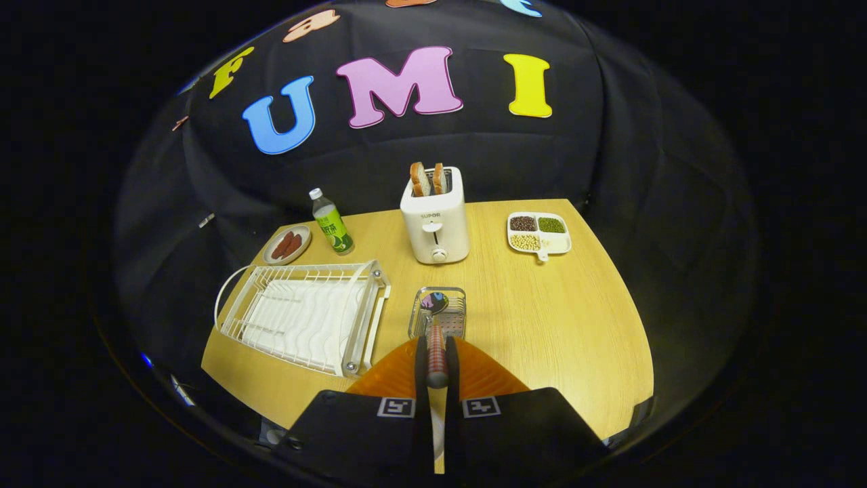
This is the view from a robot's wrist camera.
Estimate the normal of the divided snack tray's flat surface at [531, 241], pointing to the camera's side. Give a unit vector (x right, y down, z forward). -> x=-0.19, y=-0.72, z=-0.66
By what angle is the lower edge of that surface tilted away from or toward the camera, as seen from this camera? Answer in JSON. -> {"direction": "toward", "degrees": 48}
